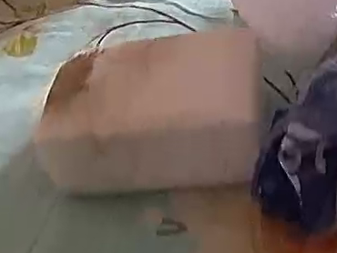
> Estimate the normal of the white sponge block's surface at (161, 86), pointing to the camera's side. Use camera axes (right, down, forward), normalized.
[-0.27, -0.64, -0.72]
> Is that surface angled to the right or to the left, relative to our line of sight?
Left
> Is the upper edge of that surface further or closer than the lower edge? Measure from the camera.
Further
